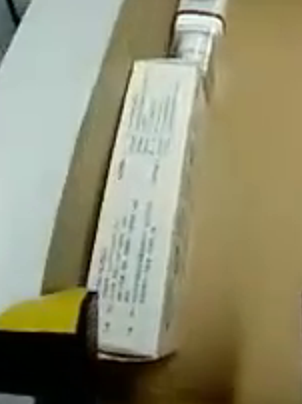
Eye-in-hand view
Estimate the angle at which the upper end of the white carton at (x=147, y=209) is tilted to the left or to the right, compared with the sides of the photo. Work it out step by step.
Ends: upper (x=168, y=59); lower (x=130, y=358)
Result: right by 7 deg
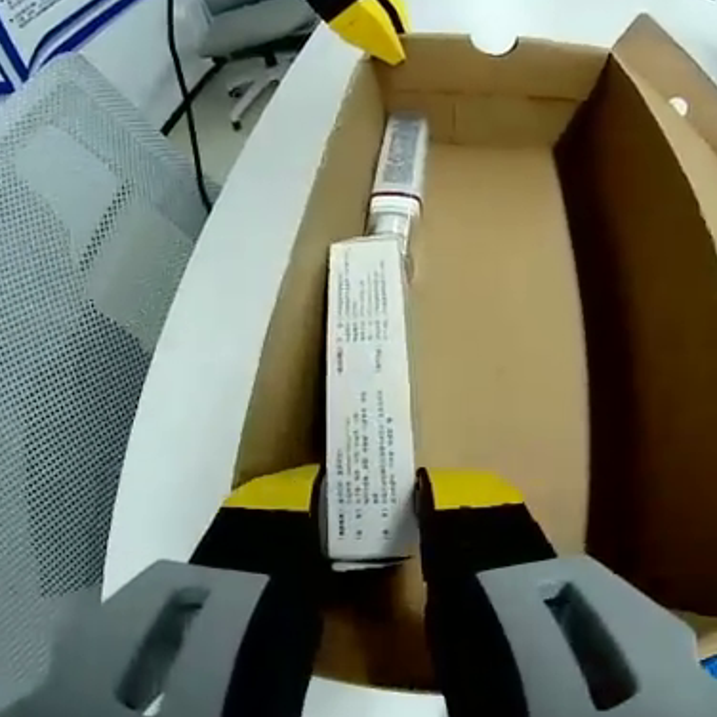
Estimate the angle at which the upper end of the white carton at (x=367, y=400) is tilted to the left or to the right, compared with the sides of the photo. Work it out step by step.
Ends: upper (x=364, y=237); lower (x=372, y=562)
Result: left by 1 deg
